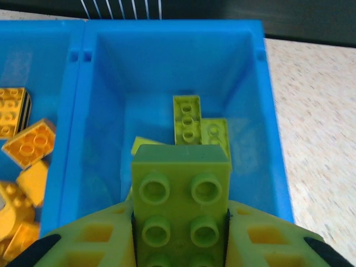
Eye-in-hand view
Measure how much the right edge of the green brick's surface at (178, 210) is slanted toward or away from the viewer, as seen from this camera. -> Away from the viewer by 1 degree
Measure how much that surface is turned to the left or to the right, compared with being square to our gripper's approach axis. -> To the right by 2 degrees
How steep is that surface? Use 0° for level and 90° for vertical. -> 31 degrees
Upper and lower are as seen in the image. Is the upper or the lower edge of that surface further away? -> The lower edge
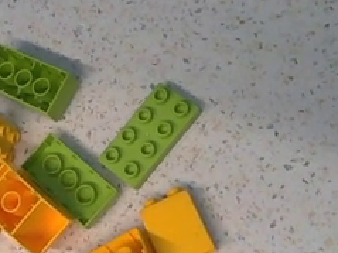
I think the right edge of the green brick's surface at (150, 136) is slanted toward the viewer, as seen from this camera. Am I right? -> Yes
